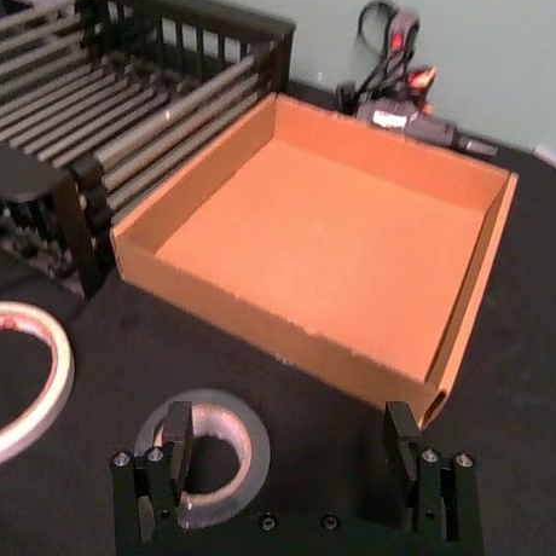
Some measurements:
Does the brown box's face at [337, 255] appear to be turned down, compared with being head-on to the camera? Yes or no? no
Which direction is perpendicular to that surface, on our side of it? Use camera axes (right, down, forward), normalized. x=0.06, y=-0.67, z=-0.74
